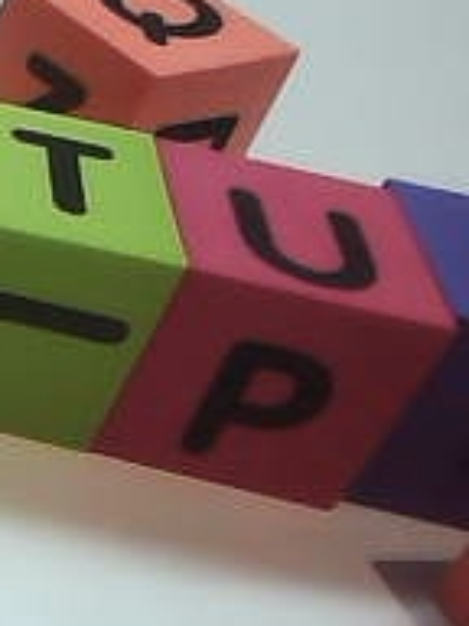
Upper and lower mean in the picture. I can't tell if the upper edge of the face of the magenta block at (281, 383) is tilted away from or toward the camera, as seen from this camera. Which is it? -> toward the camera
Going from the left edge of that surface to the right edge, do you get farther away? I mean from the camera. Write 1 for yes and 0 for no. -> 1
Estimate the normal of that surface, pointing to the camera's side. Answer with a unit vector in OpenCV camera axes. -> x=0.20, y=0.59, z=-0.78
